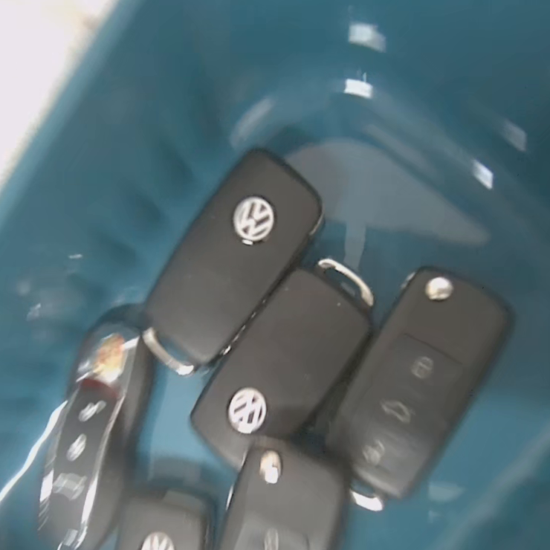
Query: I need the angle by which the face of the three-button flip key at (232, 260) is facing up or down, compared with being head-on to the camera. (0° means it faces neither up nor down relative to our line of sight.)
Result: 9° up
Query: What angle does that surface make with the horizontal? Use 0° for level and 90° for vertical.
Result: 2°
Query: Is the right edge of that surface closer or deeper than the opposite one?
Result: closer
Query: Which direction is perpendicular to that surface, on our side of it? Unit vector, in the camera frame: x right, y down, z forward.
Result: (-0.13, -0.14, -0.98)
